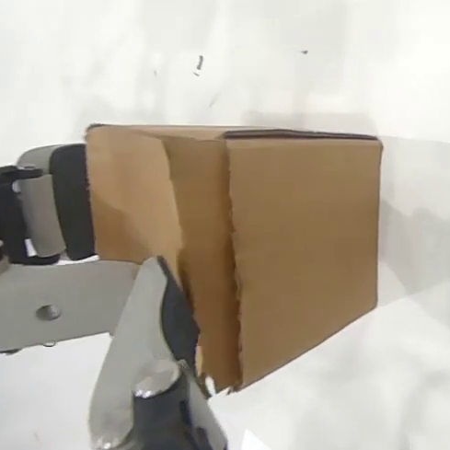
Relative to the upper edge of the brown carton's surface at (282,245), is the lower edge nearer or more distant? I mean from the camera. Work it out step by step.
Normal (right, down, forward): (0.61, 0.16, -0.77)
Result: More distant.

